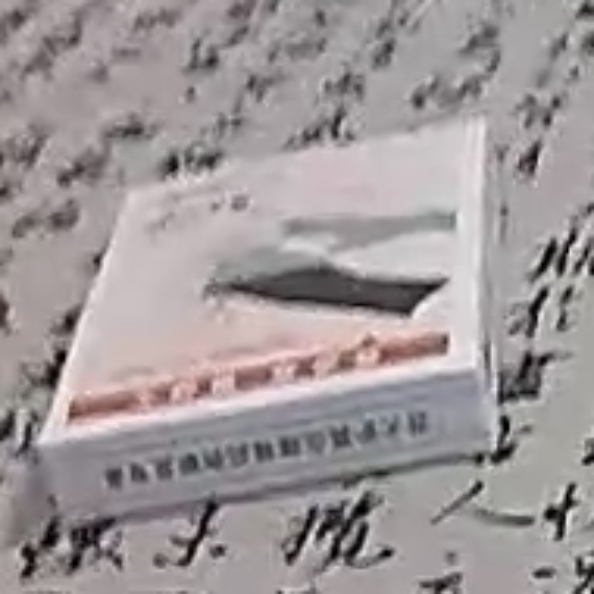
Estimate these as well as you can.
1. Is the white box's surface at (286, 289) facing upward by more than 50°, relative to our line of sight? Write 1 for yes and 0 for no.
1
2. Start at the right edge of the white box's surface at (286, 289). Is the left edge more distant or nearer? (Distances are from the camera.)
more distant
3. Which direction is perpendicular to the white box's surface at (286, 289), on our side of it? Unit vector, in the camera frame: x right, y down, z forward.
x=-0.24, y=-0.88, z=-0.41
